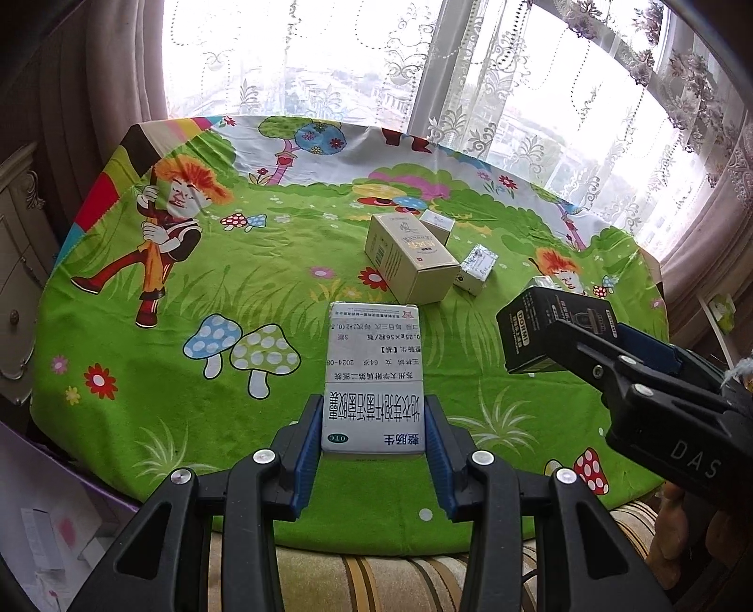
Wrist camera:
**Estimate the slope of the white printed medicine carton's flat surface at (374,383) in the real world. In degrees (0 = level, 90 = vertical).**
11°

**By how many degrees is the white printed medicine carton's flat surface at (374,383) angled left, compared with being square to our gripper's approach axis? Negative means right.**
-6

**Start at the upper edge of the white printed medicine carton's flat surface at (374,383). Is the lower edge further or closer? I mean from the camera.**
closer

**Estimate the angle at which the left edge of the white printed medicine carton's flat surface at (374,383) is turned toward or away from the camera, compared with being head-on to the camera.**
6° toward the camera

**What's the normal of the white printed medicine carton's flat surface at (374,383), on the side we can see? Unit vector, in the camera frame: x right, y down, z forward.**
(0.10, -0.53, -0.84)

